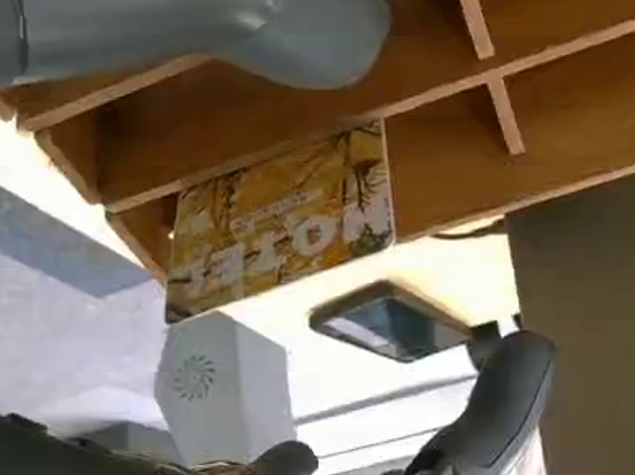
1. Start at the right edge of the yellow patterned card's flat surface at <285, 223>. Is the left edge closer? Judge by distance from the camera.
No.
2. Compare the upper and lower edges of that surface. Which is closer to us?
Lower.
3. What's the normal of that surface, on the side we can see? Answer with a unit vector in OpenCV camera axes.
x=-0.48, y=-0.55, z=-0.68
